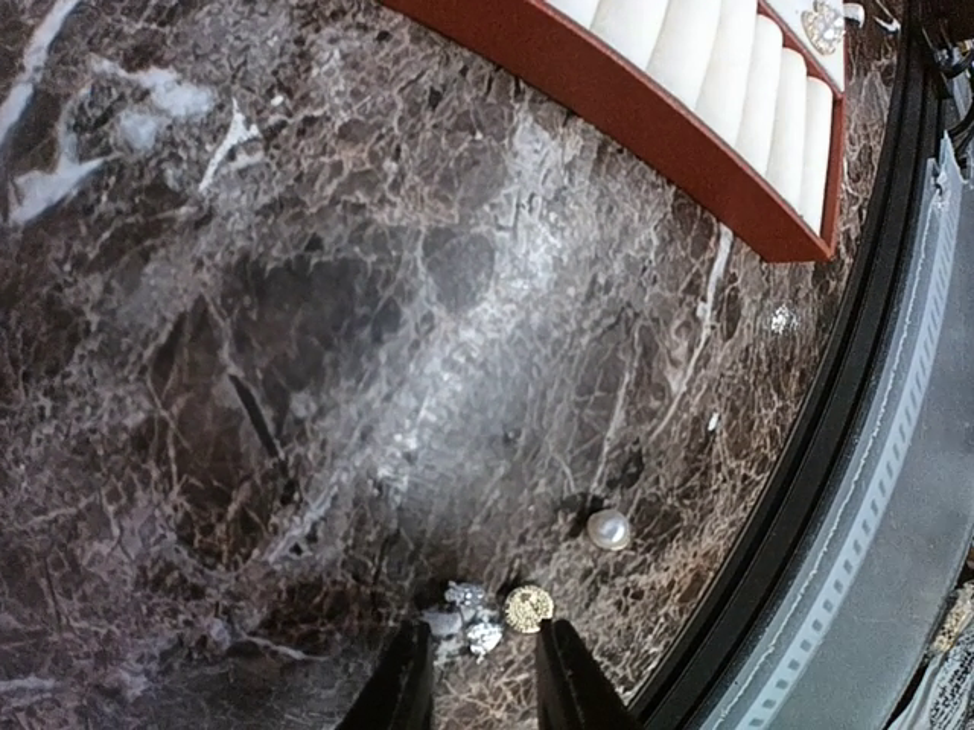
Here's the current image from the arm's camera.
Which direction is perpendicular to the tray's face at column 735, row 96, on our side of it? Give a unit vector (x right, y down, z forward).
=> [0.45, 0.11, -0.89]
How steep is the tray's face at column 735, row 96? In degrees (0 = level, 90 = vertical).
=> 2 deg
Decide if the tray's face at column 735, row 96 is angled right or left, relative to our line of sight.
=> right
